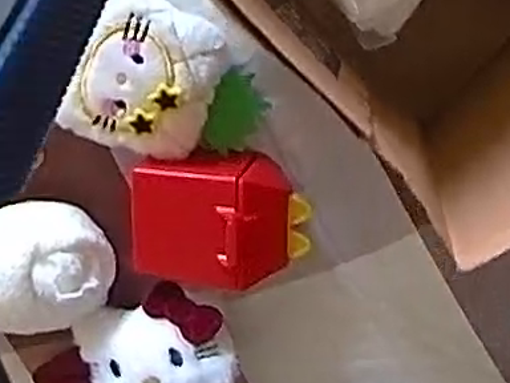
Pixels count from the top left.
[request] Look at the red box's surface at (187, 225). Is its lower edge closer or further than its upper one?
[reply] Further
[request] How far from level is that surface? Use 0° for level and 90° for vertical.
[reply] 8°
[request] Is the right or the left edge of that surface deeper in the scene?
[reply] The left edge
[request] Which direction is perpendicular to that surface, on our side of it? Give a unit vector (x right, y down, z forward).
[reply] x=-0.28, y=0.31, z=-0.91
